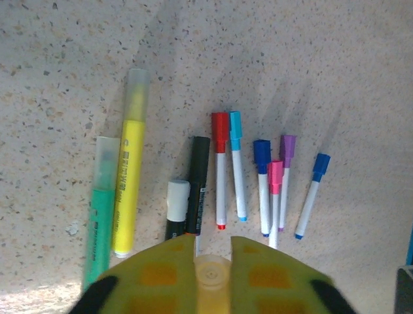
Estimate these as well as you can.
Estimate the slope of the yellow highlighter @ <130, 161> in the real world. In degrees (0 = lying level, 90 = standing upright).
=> 0°
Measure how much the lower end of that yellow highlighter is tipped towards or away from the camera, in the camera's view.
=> 7° away
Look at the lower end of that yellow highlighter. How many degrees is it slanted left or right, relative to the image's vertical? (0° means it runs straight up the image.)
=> 6° left
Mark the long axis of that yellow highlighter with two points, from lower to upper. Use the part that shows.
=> <120, 257> and <140, 69>
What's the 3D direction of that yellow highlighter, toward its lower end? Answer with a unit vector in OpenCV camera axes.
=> [-0.12, 0.99, 0.06]
